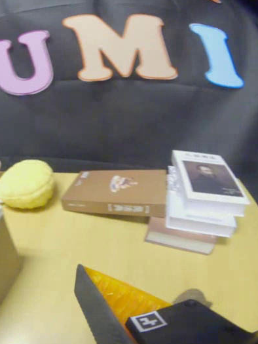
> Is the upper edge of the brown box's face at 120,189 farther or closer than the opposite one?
farther
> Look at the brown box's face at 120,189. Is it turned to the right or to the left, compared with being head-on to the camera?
left
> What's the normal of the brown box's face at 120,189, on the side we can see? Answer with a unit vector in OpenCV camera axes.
[-0.08, -0.87, -0.48]
